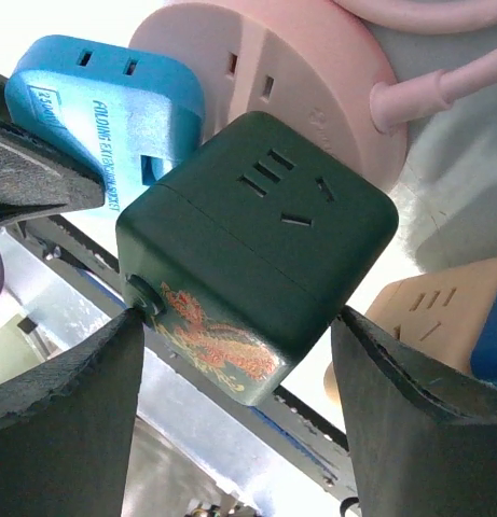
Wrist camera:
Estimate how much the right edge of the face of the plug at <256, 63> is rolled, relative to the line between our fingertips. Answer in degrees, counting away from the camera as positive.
-37
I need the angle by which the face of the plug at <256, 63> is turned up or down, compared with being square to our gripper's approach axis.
12° up
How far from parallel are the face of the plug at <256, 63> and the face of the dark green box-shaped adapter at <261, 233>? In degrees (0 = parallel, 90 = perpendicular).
76°
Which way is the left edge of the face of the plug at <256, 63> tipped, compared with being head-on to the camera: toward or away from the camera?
away
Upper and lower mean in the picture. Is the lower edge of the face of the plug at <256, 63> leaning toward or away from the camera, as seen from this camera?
away
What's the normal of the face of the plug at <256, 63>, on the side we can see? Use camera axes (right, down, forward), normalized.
x=-0.59, y=0.50, z=-0.63
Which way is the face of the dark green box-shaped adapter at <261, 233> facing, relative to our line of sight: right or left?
right
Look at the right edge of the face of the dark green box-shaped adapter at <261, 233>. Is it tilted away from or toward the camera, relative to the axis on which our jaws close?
away
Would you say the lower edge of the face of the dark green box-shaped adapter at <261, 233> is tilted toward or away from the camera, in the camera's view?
toward
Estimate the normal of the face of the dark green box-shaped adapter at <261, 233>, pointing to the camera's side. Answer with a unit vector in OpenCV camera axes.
x=0.16, y=-0.44, z=-0.88
